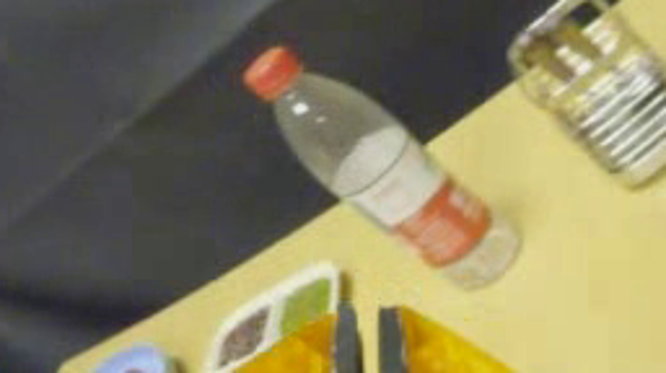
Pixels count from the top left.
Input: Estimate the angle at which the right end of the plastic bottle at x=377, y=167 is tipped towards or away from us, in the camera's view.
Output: Away by 19 degrees.
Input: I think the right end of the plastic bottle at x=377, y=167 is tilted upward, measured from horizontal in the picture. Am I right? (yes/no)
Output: No.
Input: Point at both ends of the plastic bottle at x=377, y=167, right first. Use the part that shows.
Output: x=505, y=270 and x=253, y=61
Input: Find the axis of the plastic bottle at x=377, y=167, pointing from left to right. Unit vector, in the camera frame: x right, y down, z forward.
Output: (0.69, 0.66, 0.29)
